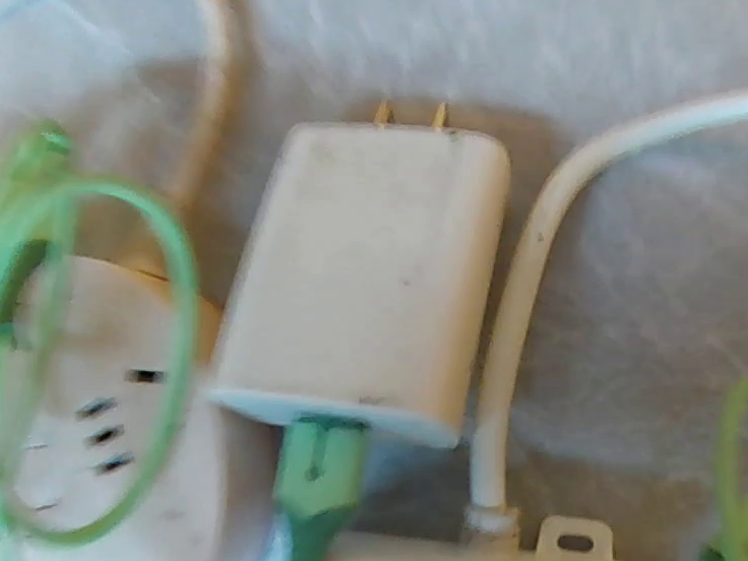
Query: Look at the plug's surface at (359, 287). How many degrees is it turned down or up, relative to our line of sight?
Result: Up by 21°.
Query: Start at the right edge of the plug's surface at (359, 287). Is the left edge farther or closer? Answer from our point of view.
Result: Farther.
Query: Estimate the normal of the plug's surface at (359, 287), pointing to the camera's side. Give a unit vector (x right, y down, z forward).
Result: [-0.17, -0.36, -0.92]
